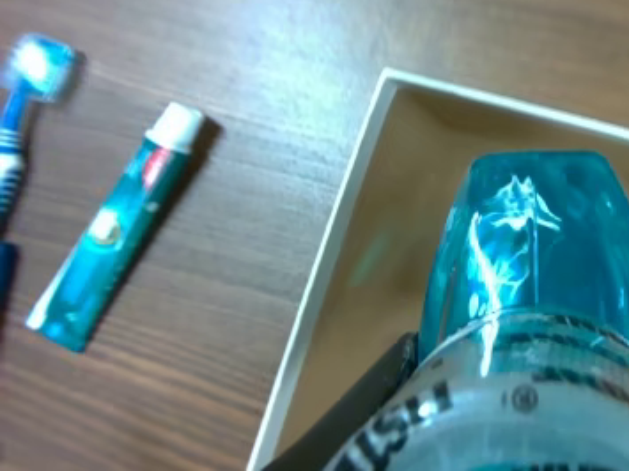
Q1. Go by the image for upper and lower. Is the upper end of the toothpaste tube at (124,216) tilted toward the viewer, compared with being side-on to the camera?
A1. Yes.

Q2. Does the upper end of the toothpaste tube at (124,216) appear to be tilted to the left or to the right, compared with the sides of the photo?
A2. Right.

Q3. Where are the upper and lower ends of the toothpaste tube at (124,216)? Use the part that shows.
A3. (190,107) and (47,344)

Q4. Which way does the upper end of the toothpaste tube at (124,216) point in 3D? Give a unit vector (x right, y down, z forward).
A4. [0.45, -0.85, -0.29]

